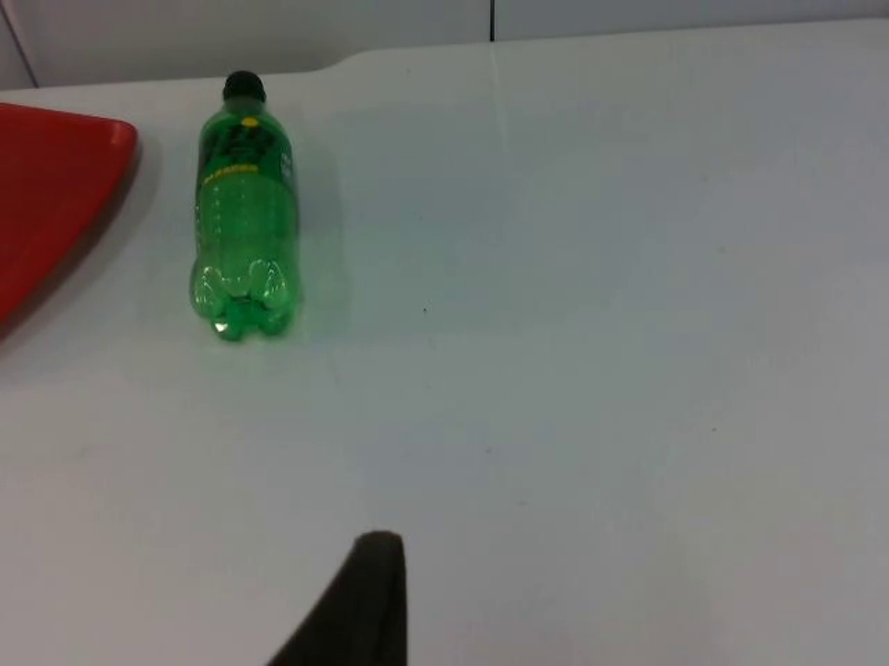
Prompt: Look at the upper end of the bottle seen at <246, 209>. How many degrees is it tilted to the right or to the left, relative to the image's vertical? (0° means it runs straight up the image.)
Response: to the left by 1 degree

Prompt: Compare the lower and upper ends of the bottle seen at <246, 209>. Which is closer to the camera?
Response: the lower end

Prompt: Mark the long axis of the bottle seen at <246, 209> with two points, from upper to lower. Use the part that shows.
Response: <244, 71> and <247, 339>

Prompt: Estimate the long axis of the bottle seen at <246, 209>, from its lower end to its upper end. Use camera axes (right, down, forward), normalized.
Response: x=-0.13, y=-0.81, z=0.57

